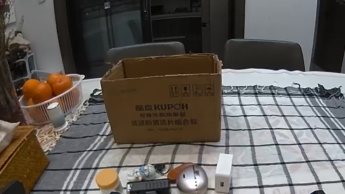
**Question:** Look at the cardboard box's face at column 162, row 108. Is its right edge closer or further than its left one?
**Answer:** Closer.

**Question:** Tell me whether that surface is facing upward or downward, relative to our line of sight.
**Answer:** Down.

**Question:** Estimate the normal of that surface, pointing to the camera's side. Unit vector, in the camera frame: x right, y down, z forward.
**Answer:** (-0.12, 0.44, -0.89)

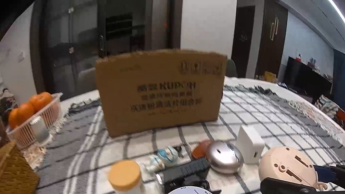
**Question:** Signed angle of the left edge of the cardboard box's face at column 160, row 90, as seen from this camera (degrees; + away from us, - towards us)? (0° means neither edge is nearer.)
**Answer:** -10

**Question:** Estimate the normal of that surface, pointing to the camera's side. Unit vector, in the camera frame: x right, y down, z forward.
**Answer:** (0.24, 0.34, -0.91)

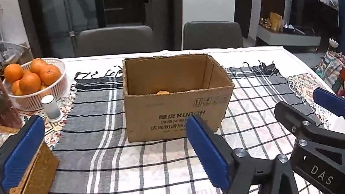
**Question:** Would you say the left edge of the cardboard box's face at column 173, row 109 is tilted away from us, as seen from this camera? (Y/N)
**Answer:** N

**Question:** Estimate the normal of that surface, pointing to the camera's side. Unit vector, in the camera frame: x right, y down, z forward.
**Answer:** (0.21, 0.65, -0.73)

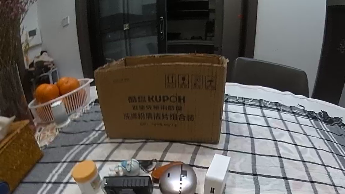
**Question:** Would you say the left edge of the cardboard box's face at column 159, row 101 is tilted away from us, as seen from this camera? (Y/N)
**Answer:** Y

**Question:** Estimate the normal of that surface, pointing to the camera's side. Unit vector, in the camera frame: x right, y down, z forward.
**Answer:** (-0.21, 0.34, -0.92)

